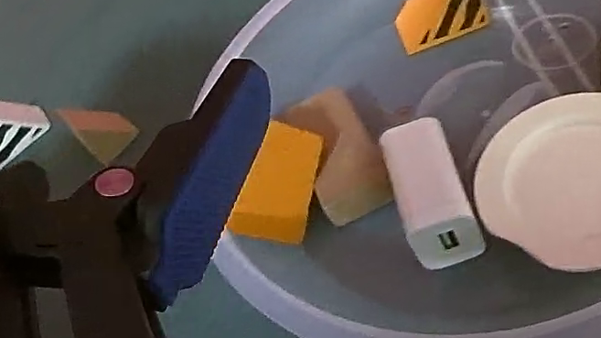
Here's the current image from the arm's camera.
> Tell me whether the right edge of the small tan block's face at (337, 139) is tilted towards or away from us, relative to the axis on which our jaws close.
towards
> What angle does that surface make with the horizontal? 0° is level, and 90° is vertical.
2 degrees
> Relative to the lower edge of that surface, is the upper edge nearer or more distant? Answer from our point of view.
more distant
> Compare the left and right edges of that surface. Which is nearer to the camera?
right
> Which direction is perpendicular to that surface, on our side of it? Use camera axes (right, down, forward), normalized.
x=-0.38, y=-0.62, z=-0.69
